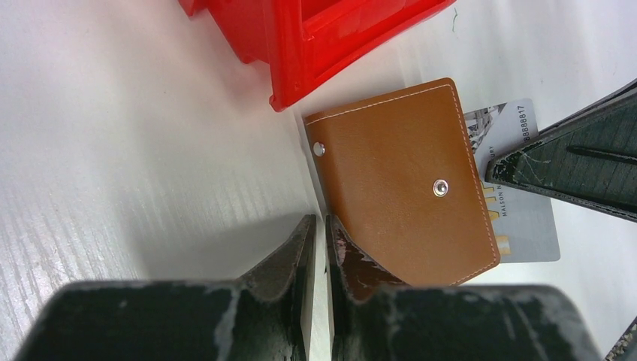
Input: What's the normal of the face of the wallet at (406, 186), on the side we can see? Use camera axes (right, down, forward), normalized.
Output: (0.20, -0.02, -0.98)
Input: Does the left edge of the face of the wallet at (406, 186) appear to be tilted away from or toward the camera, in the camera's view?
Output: Toward.
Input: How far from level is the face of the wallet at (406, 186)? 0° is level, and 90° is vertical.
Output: 16°.
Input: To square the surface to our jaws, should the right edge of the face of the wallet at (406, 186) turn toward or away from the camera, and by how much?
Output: Turn it toward the camera by 13°.
